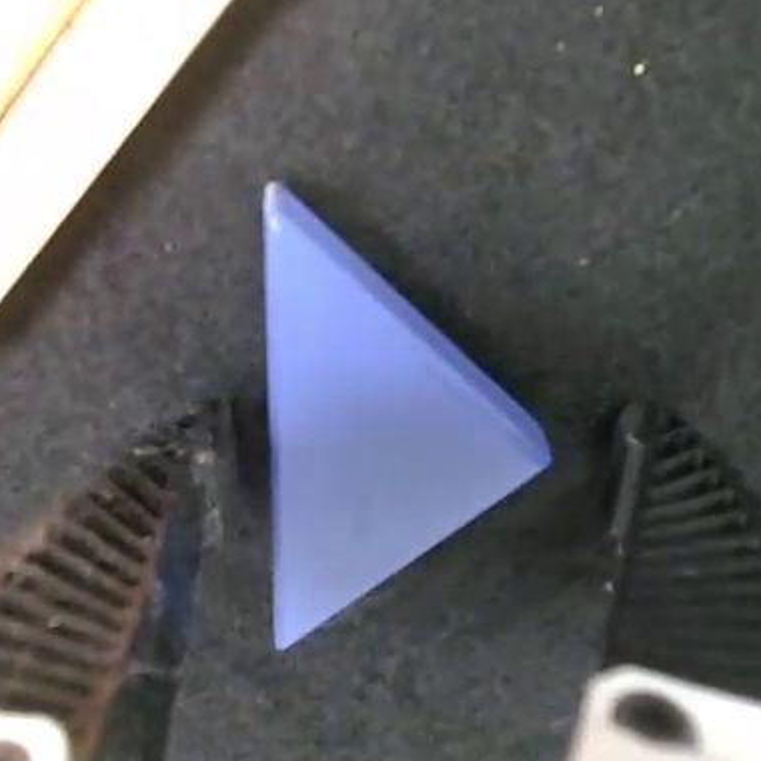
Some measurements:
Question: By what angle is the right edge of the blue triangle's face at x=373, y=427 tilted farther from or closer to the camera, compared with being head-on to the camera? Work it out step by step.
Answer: Normal (right, down, forward): [-0.01, 0.54, -0.84]
Result: 2° closer

